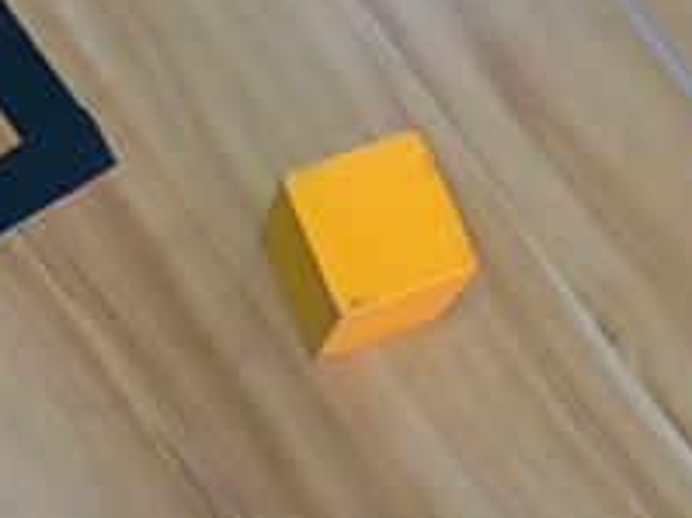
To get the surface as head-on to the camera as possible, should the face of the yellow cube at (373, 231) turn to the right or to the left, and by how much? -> turn it 13° left
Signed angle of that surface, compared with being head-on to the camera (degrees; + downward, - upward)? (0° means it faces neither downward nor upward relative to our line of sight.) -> -21
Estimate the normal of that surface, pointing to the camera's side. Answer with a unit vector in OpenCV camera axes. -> (0.20, -0.34, -0.92)
